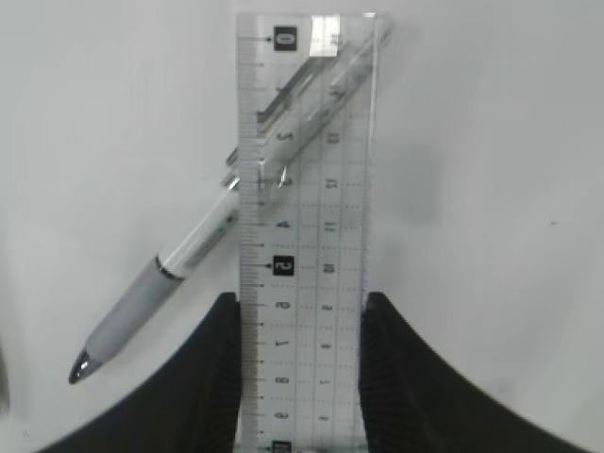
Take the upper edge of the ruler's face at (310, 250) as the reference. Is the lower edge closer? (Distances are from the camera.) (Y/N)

N

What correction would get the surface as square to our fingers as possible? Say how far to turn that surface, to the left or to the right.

Turn it 2 degrees left.

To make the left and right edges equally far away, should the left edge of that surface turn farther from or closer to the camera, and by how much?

Turn it 4 degrees farther from the camera.

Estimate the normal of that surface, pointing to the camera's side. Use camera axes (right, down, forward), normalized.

[0.05, 0.28, -0.96]

